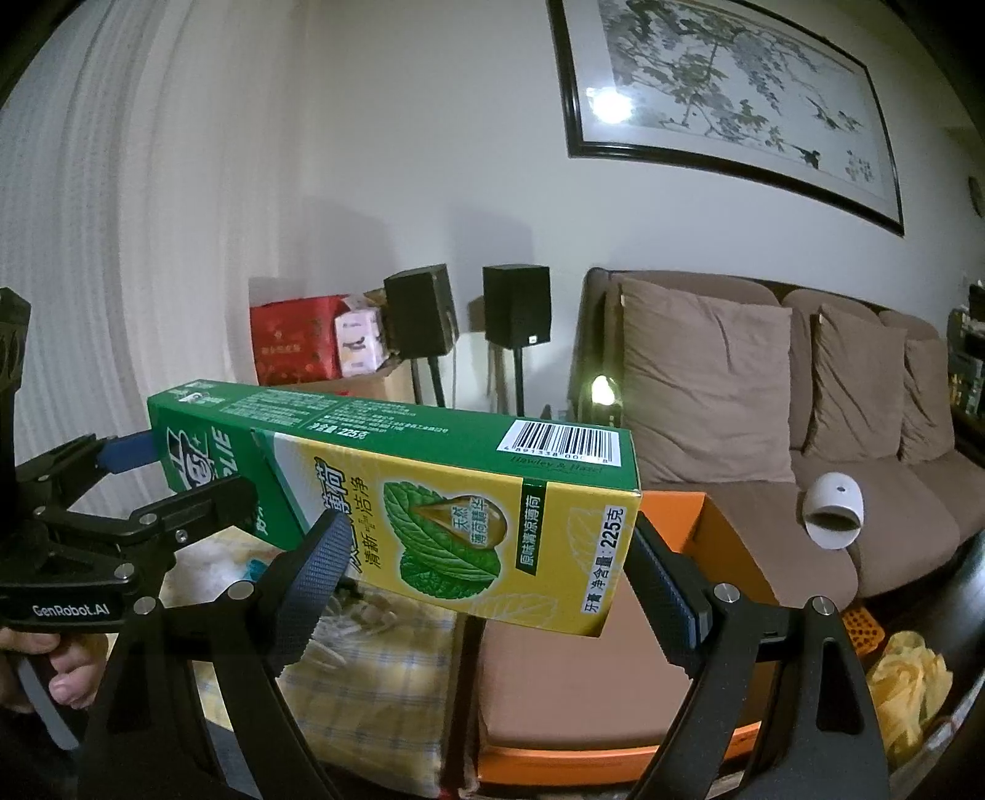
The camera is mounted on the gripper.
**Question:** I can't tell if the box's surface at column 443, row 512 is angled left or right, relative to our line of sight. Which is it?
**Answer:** Left.

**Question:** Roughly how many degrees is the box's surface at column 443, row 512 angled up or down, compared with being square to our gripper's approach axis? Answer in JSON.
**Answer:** {"direction": "down", "degrees": 4}

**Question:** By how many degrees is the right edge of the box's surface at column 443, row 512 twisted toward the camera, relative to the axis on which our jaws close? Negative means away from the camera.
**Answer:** 17

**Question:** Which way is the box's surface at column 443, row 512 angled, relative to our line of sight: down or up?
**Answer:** Down.

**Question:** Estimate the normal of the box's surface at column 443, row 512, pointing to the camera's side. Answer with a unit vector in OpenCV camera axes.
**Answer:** (-0.27, 0.28, -0.92)

